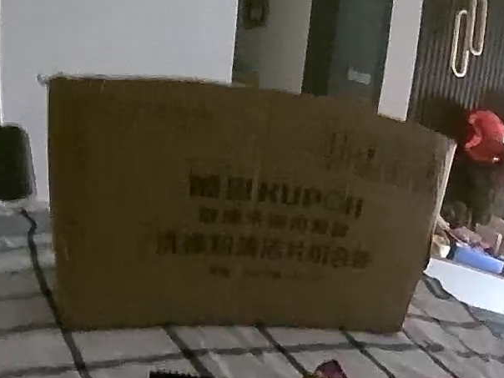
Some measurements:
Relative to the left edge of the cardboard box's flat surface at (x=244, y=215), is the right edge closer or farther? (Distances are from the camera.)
farther

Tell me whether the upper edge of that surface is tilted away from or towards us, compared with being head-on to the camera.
towards

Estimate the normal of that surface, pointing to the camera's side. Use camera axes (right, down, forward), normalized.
[0.33, 0.25, -0.91]

